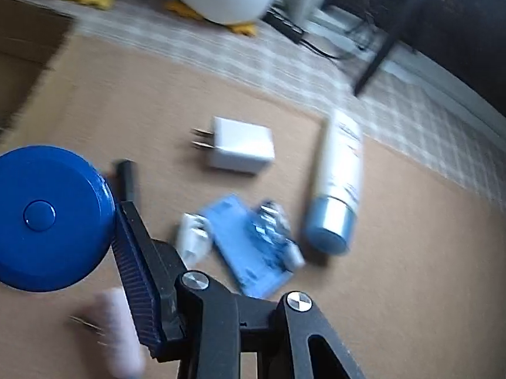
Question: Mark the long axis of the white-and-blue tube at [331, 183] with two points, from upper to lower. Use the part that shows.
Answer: [340, 109] and [315, 255]

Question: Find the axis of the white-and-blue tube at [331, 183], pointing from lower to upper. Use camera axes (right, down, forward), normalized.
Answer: [0.28, -0.75, 0.60]

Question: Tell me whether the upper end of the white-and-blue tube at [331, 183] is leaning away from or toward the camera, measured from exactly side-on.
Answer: Away.

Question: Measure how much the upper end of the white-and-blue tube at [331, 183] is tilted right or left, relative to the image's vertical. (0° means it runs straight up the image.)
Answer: Right by 10°.

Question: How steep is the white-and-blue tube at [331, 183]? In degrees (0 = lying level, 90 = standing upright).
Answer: 1°.

